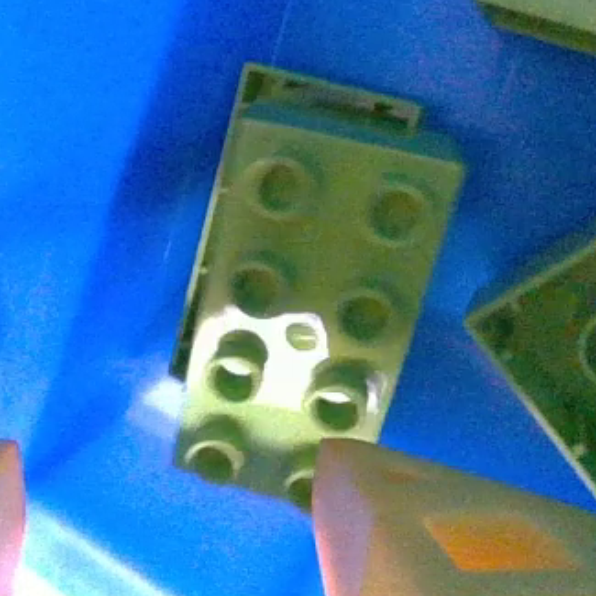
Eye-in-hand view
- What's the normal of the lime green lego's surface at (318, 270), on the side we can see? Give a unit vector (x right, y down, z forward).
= [-0.12, 0.31, -0.94]
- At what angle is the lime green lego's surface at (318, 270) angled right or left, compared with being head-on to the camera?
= Left by 5 deg.
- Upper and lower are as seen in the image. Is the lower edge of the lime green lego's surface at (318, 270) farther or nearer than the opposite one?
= Farther.
